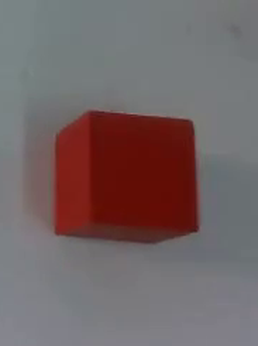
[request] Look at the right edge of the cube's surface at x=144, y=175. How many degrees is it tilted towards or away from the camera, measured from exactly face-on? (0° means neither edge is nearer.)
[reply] Away from the camera by 19 degrees.
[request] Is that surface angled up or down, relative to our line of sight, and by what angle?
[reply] Up by 11 degrees.
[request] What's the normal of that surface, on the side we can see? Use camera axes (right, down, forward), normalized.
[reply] x=0.31, y=-0.19, z=-0.93
